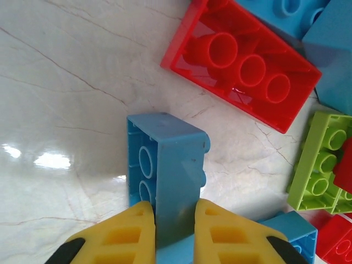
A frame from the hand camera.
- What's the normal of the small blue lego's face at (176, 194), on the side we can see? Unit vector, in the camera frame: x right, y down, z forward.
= (0.45, 0.30, -0.84)
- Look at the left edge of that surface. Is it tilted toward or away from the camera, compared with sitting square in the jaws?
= Toward
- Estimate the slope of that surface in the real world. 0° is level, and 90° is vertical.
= 10°
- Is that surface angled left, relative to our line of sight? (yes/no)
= No
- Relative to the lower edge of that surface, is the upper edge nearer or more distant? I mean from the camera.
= Nearer
